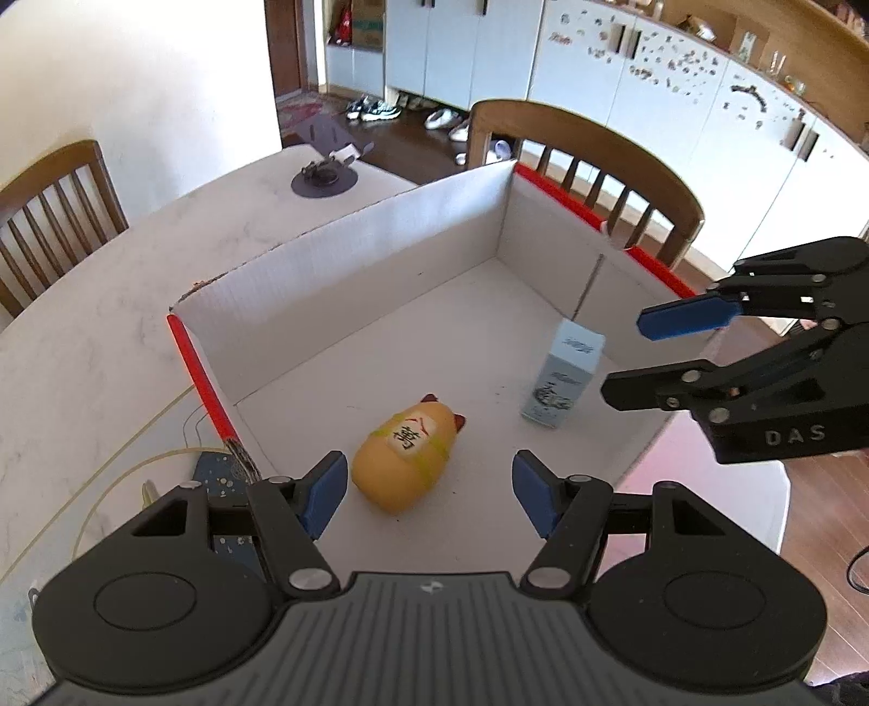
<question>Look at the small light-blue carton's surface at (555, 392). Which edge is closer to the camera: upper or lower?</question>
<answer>Upper</answer>
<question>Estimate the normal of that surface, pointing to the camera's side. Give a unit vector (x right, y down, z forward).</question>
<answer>x=-0.45, y=0.66, z=-0.60</answer>
